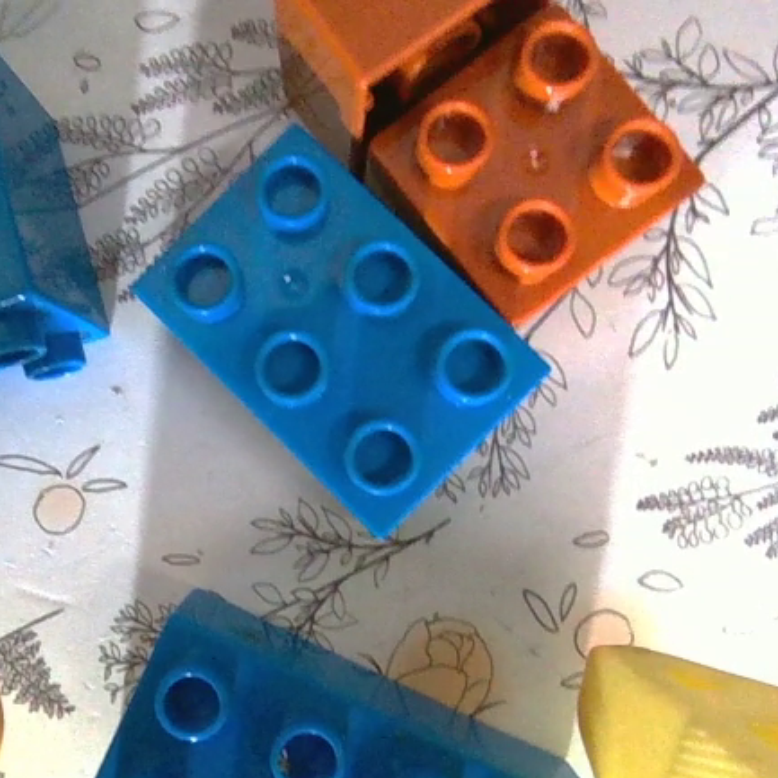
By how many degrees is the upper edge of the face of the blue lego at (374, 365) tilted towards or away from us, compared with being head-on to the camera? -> 7 degrees away
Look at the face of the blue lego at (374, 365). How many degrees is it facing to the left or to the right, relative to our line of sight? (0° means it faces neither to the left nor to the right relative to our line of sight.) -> 3 degrees right
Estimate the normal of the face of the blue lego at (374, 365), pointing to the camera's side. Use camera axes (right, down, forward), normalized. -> x=0.07, y=-0.10, z=-0.99
